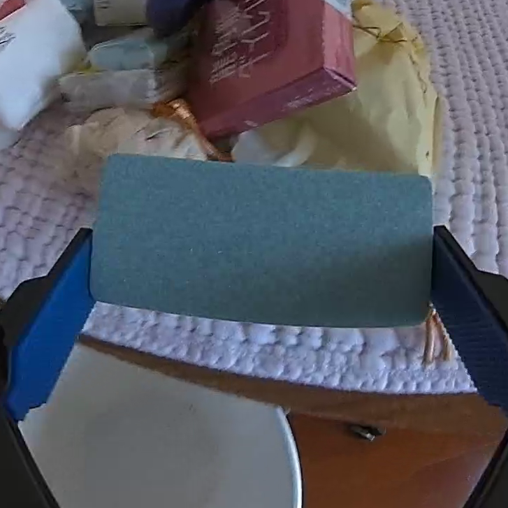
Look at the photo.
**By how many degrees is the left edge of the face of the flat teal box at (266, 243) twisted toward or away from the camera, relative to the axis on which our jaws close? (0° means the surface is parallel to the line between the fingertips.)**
0 degrees

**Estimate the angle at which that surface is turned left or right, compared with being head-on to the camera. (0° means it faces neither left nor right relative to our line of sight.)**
0 degrees

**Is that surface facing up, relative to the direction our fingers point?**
Yes

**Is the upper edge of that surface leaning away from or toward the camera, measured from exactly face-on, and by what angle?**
Away from the camera by 1 degree

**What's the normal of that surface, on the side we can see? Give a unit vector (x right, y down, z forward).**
x=-0.02, y=0.01, z=-1.00

